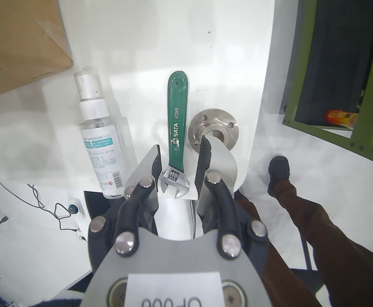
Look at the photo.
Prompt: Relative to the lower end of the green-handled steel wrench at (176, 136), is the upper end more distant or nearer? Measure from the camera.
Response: nearer

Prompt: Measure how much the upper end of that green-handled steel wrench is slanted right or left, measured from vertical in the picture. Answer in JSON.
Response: {"direction": "right", "degrees": 2}

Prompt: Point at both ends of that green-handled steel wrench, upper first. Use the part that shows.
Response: (179, 71) and (173, 197)

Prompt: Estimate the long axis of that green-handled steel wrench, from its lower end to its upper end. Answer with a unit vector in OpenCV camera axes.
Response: [0.07, -0.91, -0.40]

